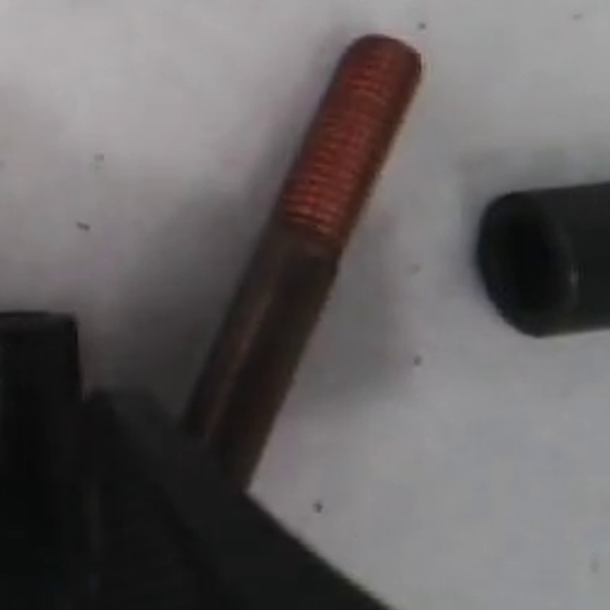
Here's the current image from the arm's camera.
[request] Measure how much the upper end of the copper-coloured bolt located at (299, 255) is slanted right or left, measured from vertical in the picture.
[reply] 24 degrees right
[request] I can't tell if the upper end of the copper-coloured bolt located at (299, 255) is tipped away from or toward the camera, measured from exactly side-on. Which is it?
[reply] Away
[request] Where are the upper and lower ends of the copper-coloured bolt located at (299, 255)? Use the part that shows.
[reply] (394, 40) and (207, 467)
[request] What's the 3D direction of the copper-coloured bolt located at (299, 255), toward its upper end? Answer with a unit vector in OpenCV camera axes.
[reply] x=0.39, y=-0.91, z=0.17
